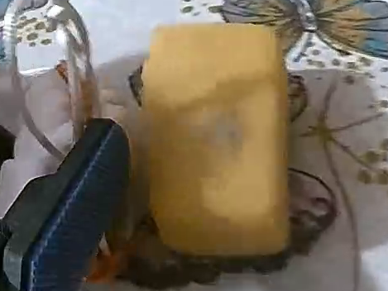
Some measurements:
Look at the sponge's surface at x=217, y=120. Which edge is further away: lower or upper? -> The upper edge.
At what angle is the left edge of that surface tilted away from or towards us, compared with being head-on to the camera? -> 7° away from us.
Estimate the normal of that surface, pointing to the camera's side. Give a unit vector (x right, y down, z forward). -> (-0.14, -0.49, -0.86)
